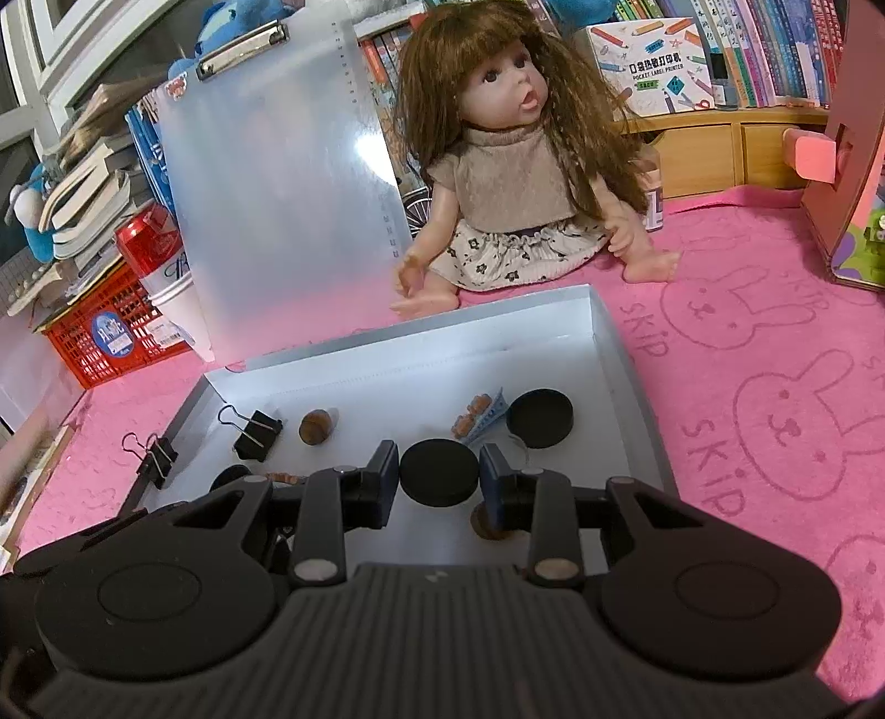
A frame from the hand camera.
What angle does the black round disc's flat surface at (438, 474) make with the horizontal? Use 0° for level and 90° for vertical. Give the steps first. Normal (right, down, forward): (-0.07, -0.78, -0.62)
Up: (-0.29, -0.74, -0.61)
Result: 13 degrees
